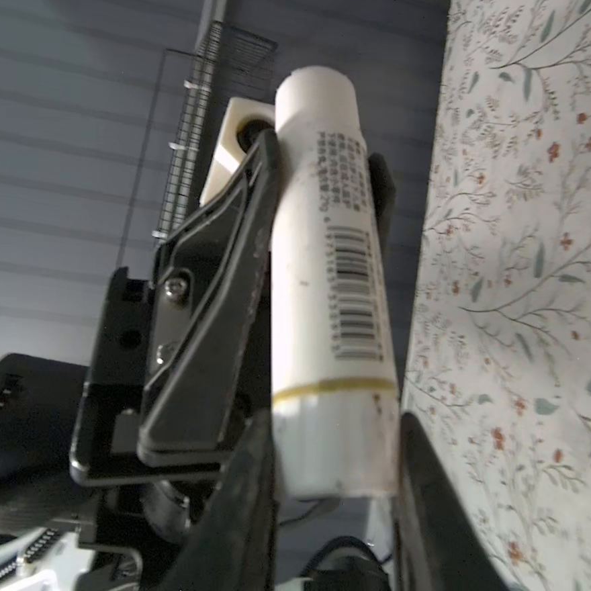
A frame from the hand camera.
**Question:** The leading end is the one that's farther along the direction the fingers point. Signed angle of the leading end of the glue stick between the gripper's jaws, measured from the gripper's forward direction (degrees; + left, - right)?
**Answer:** 5

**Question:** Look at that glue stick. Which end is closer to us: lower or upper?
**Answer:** Lower.

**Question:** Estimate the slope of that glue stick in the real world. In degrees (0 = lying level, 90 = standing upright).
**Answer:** 8 degrees.

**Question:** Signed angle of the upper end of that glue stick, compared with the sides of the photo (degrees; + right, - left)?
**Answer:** -4

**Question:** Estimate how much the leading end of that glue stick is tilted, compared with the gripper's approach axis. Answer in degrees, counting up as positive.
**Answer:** 31

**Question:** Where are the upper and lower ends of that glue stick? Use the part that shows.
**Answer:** <313, 67> and <344, 501>

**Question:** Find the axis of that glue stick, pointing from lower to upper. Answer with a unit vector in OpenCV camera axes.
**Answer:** [-0.05, -0.95, 0.32]

